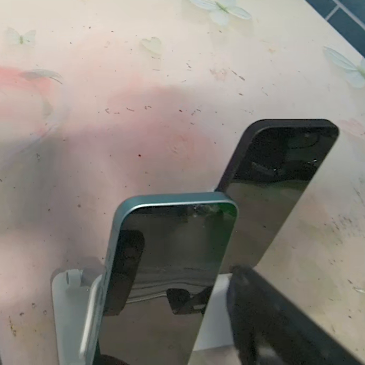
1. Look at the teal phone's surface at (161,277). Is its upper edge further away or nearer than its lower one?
nearer
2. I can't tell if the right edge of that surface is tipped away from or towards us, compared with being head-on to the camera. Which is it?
away from us
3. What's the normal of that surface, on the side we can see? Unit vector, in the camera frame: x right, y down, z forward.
(0.47, 0.59, -0.65)
